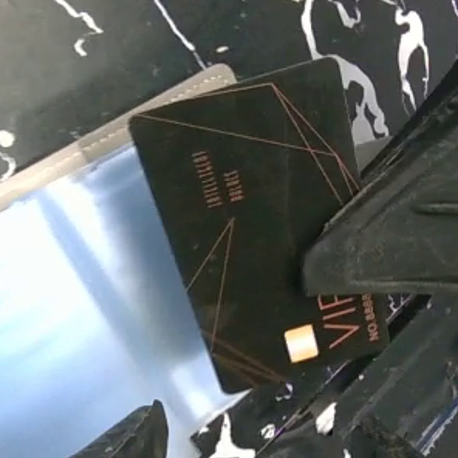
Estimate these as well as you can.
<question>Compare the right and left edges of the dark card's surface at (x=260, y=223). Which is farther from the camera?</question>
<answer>right</answer>
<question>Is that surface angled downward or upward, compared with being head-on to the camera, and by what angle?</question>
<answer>14° down</answer>
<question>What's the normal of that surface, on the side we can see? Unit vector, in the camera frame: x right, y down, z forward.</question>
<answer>(0.10, 0.25, -0.96)</answer>
